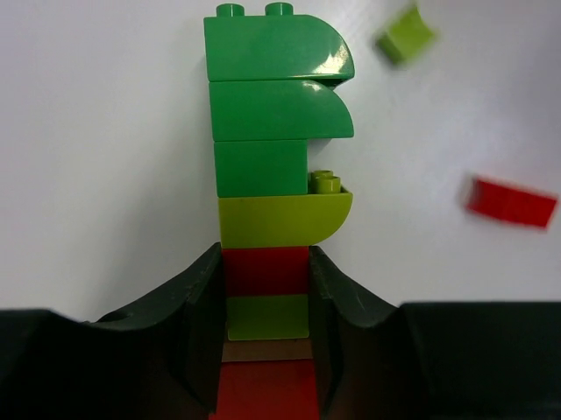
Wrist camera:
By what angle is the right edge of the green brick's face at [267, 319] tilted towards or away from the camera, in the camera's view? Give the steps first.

Normal (right, down, forward): [0.04, 0.25, -0.97]
Result: away from the camera by 1°

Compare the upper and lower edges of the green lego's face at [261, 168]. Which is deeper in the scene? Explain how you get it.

Normal (right, down, forward): [0.03, 0.29, -0.96]
Result: the lower edge

